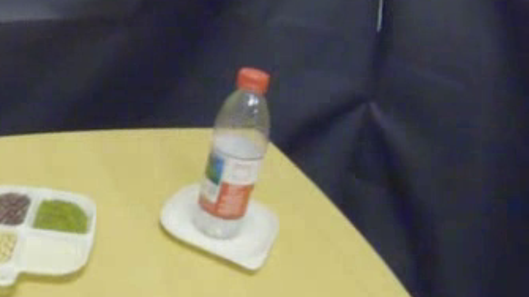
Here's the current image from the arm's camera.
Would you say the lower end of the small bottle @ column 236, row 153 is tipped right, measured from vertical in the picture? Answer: no
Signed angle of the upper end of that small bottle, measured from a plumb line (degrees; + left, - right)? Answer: 0
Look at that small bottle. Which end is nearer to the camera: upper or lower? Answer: upper
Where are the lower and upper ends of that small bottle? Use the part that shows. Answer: column 213, row 238 and column 253, row 68
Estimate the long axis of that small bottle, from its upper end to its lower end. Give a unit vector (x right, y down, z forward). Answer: [-0.26, 0.94, 0.23]
